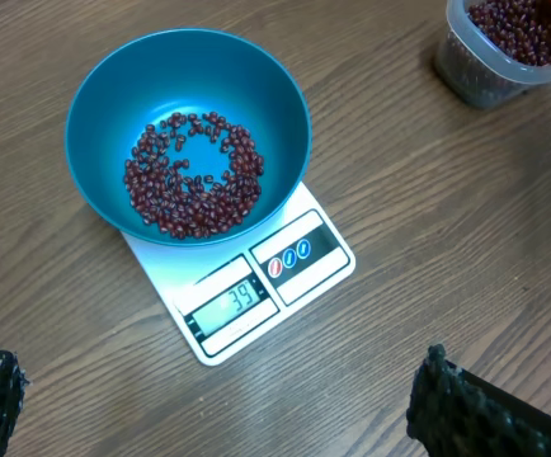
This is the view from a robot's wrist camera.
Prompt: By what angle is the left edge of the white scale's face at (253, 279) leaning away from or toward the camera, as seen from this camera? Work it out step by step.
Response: Normal (right, down, forward): x=0.19, y=-0.22, z=-0.96
Result: 8 degrees toward

